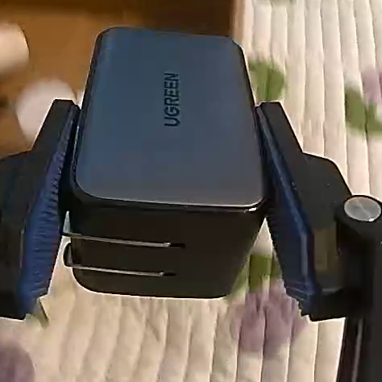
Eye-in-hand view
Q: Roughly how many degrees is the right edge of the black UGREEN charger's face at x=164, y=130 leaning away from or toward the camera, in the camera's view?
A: 4° away
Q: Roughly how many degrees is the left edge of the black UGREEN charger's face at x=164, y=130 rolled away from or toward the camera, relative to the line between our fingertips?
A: 3° toward
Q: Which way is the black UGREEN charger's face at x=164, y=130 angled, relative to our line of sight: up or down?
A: up
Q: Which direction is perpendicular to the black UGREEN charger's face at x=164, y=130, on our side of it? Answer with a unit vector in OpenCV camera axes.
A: x=0.08, y=-0.60, z=-0.80
